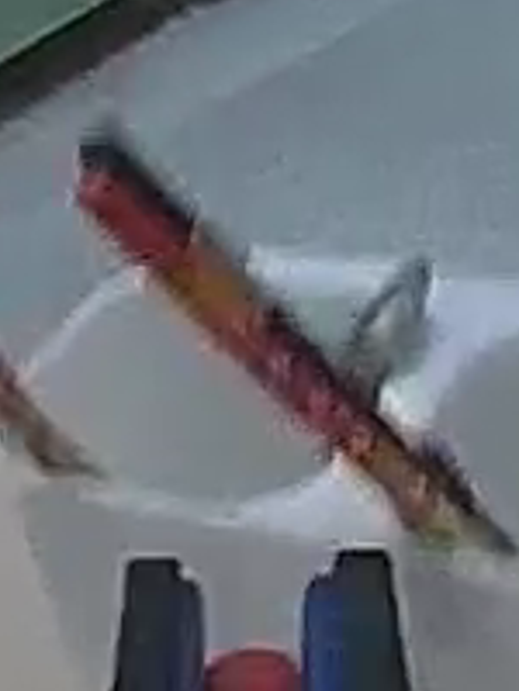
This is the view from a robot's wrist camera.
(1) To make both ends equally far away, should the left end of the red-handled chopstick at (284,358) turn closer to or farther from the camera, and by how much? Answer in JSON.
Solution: {"turn": "farther", "degrees": 42}
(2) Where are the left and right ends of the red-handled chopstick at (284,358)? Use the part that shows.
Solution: (72,151) and (498,563)
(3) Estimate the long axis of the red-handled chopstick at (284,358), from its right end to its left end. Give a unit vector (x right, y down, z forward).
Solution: (-0.55, -0.53, -0.64)
